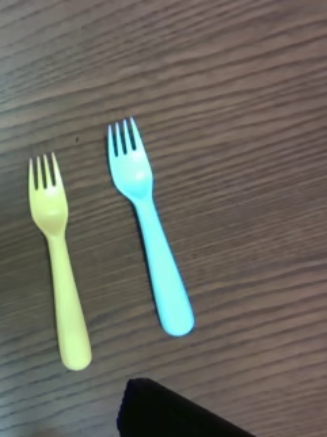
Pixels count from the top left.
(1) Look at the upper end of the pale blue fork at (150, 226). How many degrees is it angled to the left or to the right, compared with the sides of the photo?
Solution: Left by 17°
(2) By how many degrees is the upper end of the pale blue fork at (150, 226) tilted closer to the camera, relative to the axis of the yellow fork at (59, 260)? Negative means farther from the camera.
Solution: 3
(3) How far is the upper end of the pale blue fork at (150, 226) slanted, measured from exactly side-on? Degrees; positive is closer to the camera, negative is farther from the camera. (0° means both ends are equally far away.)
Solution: 14
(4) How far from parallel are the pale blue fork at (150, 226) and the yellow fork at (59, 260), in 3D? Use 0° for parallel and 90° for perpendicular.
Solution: 7°
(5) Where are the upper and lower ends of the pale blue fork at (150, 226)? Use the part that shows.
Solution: (117, 122) and (184, 335)
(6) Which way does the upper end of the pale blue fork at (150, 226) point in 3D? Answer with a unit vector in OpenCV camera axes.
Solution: x=-0.27, y=-0.94, z=-0.22
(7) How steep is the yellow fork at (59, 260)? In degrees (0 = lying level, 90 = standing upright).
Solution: 1°
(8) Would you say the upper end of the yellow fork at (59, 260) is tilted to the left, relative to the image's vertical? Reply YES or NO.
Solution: YES
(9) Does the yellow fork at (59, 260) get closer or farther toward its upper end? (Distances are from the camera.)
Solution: Closer
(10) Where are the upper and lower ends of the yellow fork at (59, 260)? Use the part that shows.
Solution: (39, 156) and (80, 369)
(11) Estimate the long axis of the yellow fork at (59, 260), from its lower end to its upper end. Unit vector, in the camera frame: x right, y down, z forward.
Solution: x=-0.15, y=-0.98, z=-0.16
